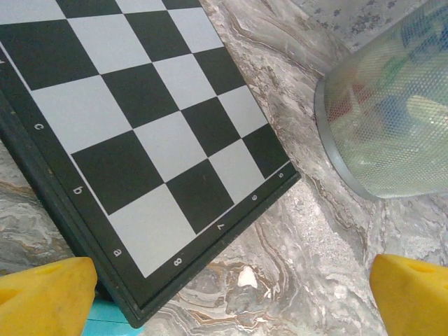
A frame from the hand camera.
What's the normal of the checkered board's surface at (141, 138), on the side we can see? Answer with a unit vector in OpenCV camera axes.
[0.56, -0.28, -0.78]
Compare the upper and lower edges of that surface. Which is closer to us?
The lower edge.
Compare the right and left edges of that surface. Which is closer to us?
The left edge.
